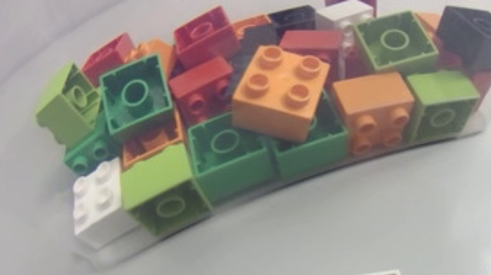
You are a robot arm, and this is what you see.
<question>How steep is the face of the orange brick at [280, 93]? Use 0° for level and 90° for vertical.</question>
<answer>88°</answer>
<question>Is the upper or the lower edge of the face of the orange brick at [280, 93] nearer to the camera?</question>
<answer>Upper</answer>
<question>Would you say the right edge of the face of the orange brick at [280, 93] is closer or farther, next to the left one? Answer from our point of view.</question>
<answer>Farther</answer>
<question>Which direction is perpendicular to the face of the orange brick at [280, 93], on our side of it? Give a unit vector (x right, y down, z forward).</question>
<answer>x=0.18, y=0.70, z=-0.69</answer>
